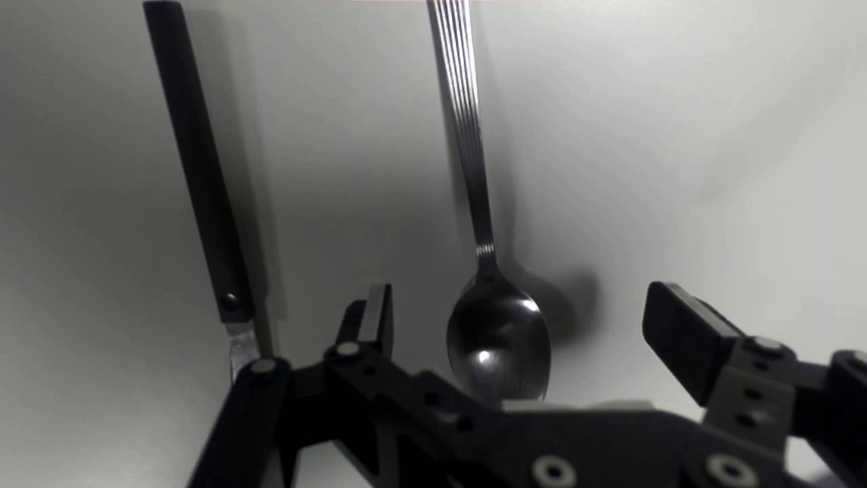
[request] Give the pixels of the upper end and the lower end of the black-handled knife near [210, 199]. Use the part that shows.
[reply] [162, 1] and [252, 374]
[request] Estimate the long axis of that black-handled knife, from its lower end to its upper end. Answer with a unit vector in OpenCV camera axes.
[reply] (-0.06, -0.92, -0.38)
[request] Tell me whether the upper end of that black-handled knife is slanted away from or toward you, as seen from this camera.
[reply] Toward me
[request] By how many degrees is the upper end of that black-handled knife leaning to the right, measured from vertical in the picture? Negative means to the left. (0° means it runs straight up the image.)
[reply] -13
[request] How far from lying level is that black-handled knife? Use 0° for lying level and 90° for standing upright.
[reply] 1 degree
